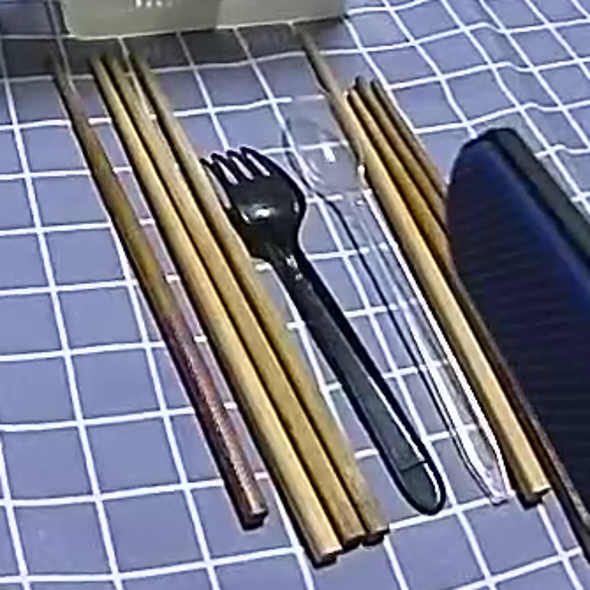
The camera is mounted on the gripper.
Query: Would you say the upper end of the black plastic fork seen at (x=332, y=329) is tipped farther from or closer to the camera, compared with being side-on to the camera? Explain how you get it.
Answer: Ends: upper (x=227, y=145); lower (x=434, y=512)
Axis, lower to upper (right, down, forward): [-0.43, -0.77, 0.47]
Result: farther
